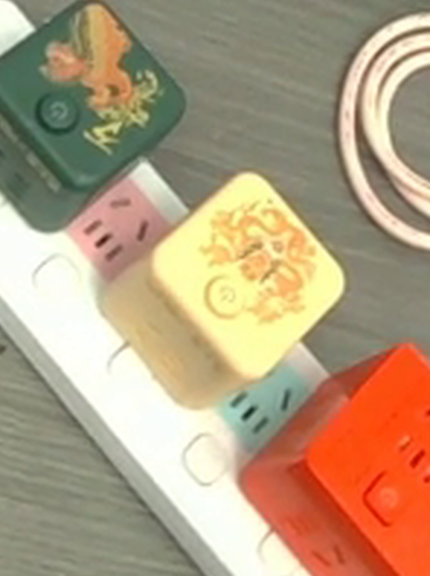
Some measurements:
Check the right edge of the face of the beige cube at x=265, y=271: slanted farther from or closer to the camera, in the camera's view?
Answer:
Farther
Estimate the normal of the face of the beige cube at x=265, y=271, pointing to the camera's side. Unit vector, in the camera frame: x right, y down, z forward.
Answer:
(0.37, -0.25, -0.90)
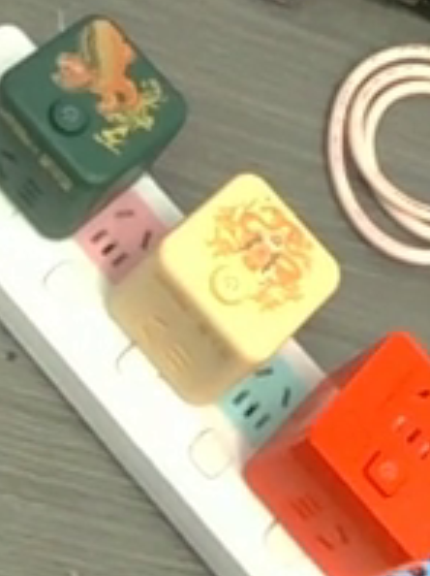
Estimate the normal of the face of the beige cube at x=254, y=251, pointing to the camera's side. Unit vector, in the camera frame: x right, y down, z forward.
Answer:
(0.37, -0.34, -0.86)
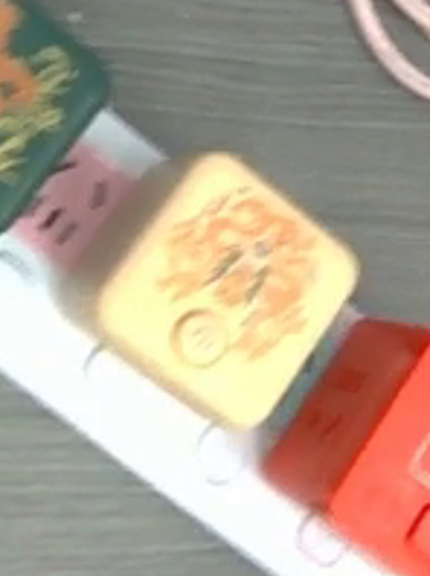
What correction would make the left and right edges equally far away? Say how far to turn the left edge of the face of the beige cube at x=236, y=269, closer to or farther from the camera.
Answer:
Turn it 17 deg farther from the camera
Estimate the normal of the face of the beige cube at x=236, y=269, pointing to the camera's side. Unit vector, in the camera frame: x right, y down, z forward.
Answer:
(0.27, 0.04, -0.96)
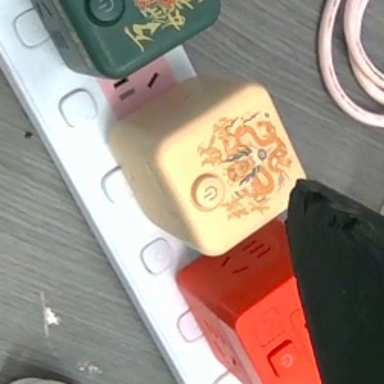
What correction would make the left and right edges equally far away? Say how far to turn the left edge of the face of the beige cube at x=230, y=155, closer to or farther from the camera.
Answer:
Turn it 29 deg farther from the camera
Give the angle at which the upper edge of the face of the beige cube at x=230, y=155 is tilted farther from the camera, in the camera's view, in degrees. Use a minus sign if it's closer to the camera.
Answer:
-10
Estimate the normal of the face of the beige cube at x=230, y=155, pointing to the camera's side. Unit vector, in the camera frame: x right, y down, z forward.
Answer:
(0.43, 0.20, -0.88)
